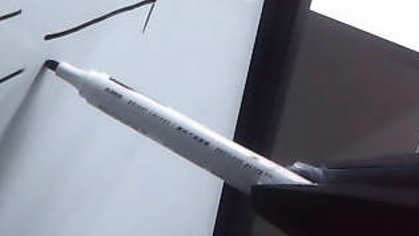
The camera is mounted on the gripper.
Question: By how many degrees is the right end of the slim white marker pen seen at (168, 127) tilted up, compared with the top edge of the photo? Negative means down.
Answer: -29

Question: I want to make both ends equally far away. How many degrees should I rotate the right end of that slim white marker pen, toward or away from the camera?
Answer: Turn it away from the camera by 12°.

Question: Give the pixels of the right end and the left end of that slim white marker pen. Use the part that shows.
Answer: (301, 199) and (46, 60)

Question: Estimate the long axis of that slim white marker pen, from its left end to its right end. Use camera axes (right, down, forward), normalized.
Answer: [0.87, 0.46, -0.14]

